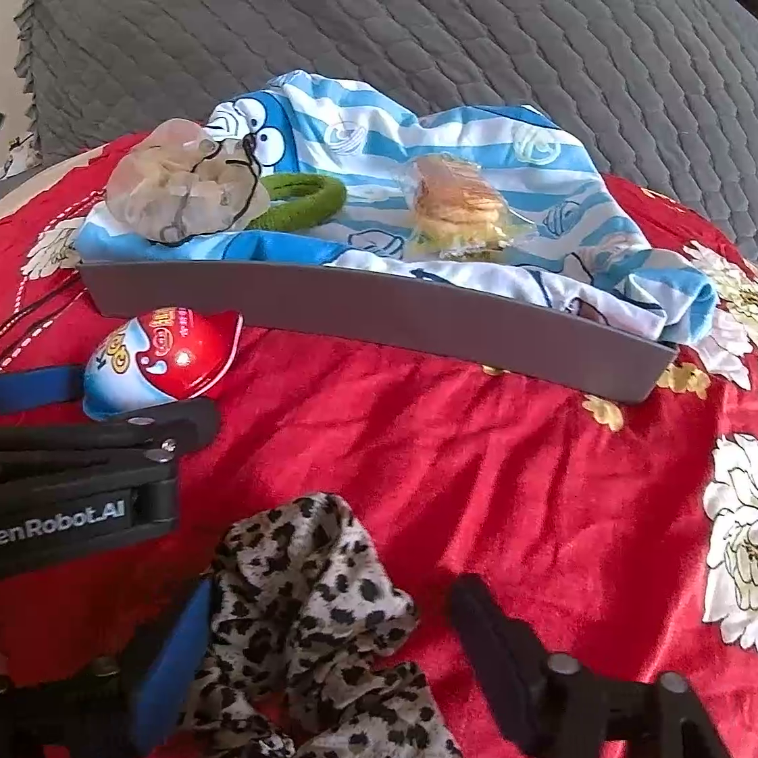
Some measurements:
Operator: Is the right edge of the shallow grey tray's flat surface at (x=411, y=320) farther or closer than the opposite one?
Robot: Closer.
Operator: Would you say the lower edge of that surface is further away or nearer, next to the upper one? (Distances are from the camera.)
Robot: Further away.
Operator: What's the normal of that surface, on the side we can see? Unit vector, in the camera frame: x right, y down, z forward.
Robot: [-0.20, 0.69, -0.69]
